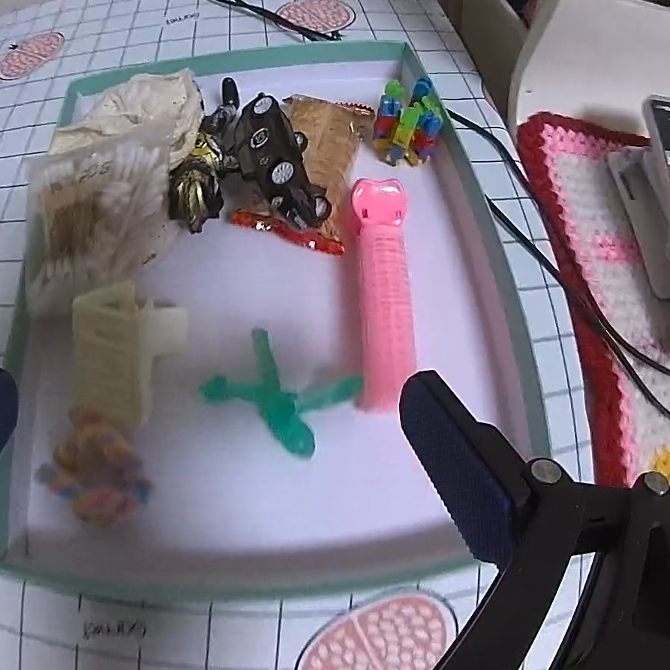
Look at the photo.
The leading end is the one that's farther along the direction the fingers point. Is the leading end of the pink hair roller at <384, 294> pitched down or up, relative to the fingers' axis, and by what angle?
48 deg up
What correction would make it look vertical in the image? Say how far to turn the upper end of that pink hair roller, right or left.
Turn it 3 deg right
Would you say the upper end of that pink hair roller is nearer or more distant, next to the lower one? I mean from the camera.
More distant
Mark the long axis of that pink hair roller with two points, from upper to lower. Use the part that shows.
<374, 177> and <387, 413>
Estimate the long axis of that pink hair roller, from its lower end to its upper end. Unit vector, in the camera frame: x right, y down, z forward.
x=-0.01, y=-0.96, z=0.28
